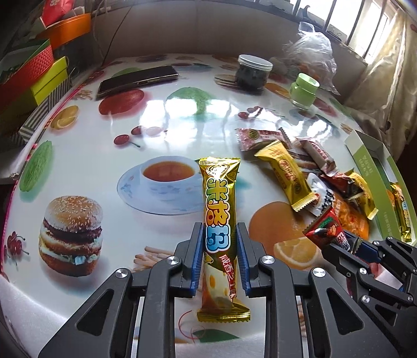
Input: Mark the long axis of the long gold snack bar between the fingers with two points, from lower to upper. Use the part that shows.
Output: (220, 322) and (219, 156)
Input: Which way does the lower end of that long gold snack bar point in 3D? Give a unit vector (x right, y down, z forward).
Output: [-0.02, 0.88, -0.47]
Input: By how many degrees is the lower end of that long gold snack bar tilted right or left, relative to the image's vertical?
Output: 0°
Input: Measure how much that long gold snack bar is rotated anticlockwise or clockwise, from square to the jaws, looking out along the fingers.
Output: 0°
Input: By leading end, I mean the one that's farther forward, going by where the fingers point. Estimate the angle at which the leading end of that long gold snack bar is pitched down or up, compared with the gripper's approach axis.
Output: up by 48°
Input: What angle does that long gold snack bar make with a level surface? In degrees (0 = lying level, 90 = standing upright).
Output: 5°
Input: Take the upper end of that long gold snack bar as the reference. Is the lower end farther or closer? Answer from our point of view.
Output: closer
